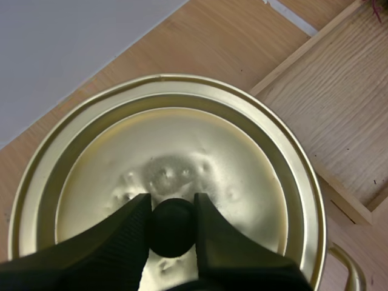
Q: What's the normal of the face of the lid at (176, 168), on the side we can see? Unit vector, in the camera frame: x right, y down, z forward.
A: x=-0.01, y=-0.12, z=-0.99
